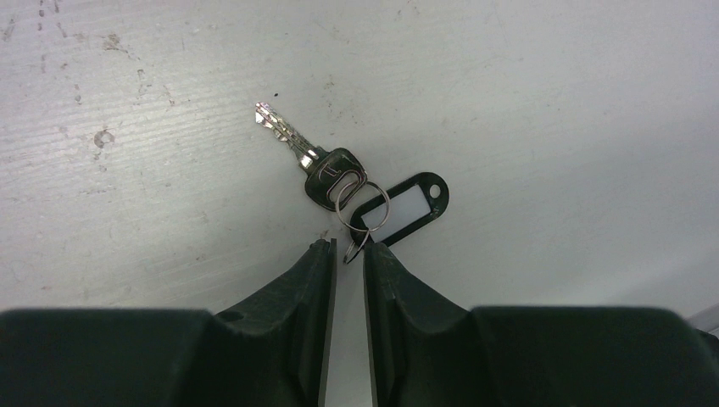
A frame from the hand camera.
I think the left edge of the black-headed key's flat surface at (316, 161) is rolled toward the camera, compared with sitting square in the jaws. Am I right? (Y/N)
Y
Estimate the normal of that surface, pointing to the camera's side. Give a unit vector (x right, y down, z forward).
[0.21, 0.09, -0.97]
